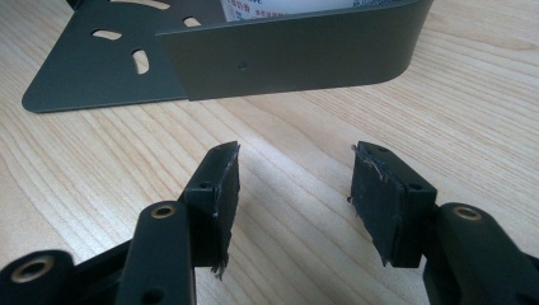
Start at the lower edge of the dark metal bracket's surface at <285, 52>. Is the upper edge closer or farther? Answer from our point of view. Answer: Closer
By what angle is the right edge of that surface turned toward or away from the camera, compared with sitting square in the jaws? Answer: Away from the camera by 1 deg
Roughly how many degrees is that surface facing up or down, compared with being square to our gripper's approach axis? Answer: Down by 41 deg
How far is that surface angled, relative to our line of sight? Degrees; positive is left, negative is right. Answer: -5
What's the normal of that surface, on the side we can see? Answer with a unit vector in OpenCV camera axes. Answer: [0.03, 0.86, -0.51]
